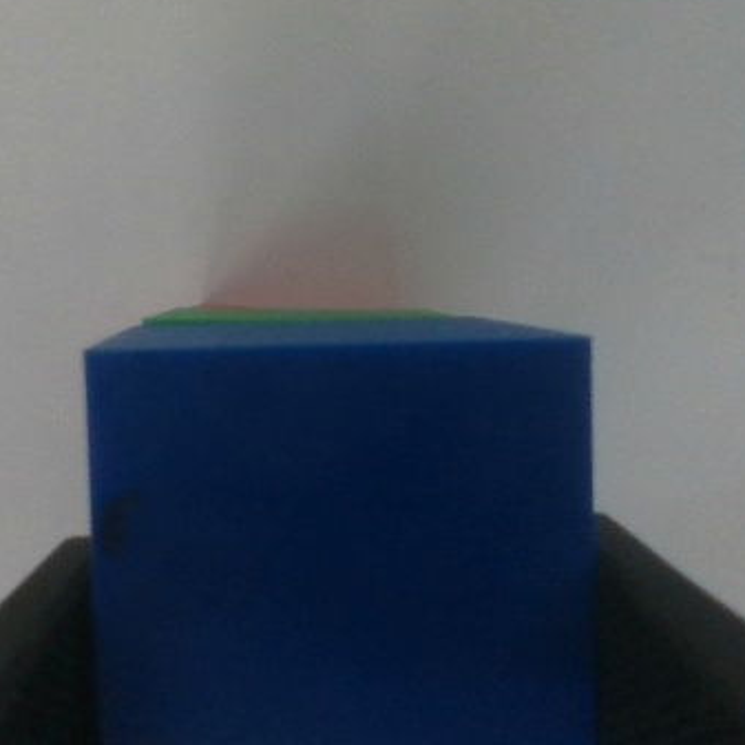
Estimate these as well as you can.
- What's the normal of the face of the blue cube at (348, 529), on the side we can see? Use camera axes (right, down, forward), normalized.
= [0.09, 0.00, -1.00]
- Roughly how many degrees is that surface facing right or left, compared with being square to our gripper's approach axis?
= right by 3 degrees
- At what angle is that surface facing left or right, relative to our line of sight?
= right by 4 degrees
